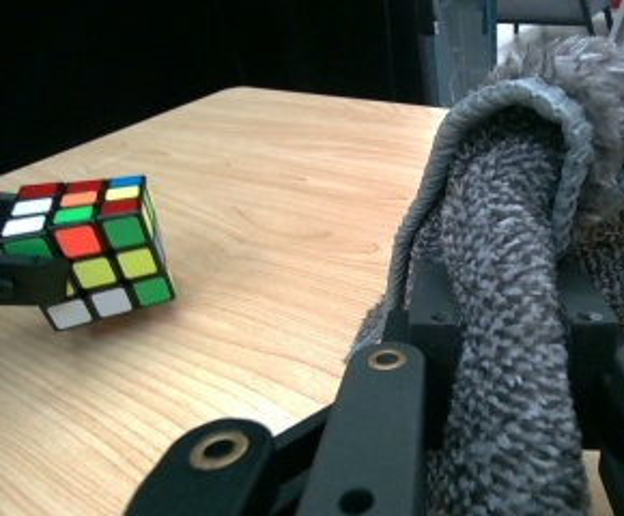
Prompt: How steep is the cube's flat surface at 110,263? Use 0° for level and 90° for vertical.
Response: 87 degrees

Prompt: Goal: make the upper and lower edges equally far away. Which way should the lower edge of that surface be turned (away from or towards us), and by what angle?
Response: turn it towards us by 28 degrees

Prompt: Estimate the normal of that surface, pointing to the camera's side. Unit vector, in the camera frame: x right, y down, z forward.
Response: x=0.22, y=0.46, z=-0.86

